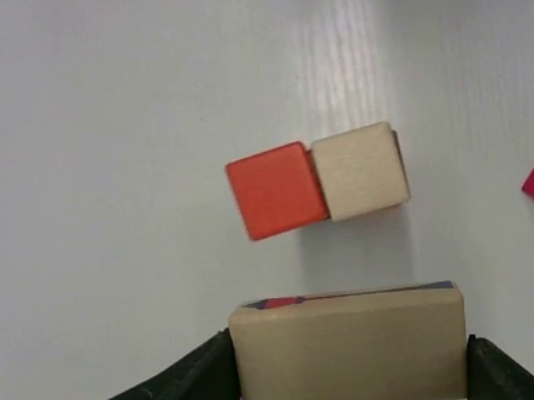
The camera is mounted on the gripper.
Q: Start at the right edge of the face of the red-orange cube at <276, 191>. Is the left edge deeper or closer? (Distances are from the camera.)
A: deeper
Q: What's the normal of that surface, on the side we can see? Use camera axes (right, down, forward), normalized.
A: [-0.20, 0.05, -0.98]
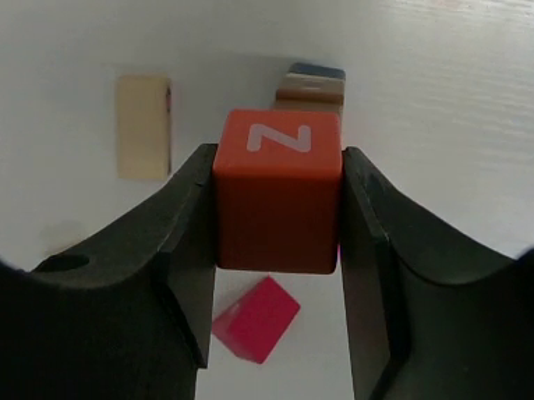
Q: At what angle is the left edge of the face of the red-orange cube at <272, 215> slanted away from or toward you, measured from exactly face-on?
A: away by 4 degrees
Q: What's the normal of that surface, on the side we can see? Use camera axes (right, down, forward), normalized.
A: [-0.07, 0.60, -0.80]
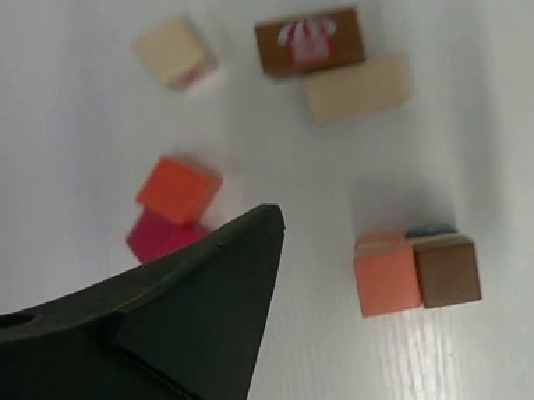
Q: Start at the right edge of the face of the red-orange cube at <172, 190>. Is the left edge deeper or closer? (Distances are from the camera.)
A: deeper
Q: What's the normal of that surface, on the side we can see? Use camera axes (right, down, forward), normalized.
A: [-0.19, 0.04, -0.98]
